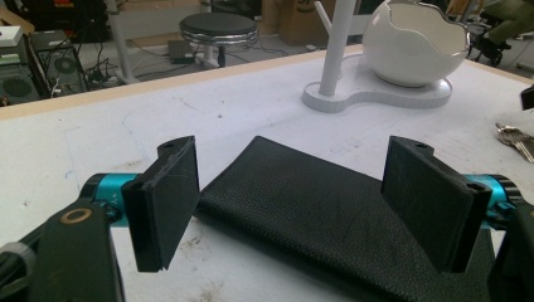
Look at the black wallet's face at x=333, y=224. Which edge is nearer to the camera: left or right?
Left
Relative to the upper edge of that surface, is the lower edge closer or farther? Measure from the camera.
Closer
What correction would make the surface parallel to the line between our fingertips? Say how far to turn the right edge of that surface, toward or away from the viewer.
Turn it toward the viewer by 5 deg
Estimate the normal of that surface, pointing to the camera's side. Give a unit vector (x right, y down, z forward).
(0.08, -0.78, -0.62)
